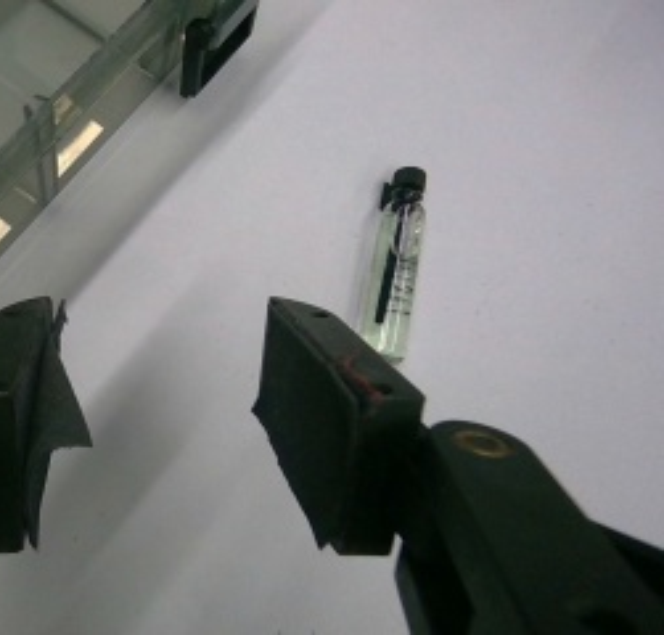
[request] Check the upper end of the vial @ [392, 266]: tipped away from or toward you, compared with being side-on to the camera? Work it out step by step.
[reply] Ends: upper [407, 167]; lower [379, 361]
Axis, lower to upper (right, down, forward): x=0.15, y=-0.96, z=0.26
Result: away
